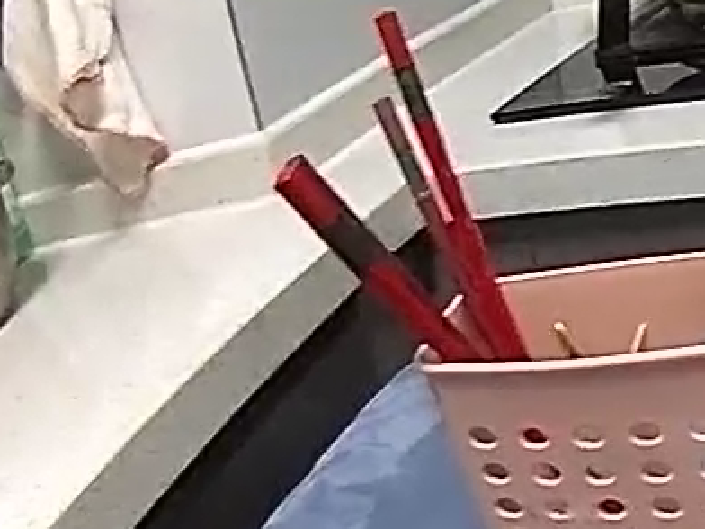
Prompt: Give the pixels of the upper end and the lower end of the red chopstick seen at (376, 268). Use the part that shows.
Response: (283, 163) and (471, 372)

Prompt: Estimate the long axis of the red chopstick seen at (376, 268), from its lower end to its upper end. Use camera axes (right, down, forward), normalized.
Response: [-0.62, -0.64, -0.44]

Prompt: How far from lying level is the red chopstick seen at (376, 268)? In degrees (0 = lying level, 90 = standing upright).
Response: 67°

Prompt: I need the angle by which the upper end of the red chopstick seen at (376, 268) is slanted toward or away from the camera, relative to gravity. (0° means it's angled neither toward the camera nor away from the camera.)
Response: 10° toward the camera

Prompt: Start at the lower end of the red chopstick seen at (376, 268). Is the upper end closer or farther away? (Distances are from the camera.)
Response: closer

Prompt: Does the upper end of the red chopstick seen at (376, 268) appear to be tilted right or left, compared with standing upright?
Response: left

